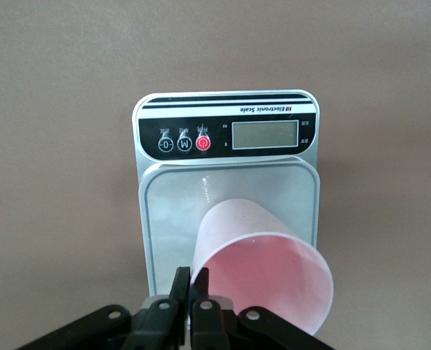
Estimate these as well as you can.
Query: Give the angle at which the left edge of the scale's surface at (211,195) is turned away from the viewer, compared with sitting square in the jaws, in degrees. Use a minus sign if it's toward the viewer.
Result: -4
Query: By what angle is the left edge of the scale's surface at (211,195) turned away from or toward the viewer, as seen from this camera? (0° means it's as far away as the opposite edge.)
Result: 5° toward the viewer
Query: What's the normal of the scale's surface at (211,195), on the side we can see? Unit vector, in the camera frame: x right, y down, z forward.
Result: (0.09, 0.06, -0.99)
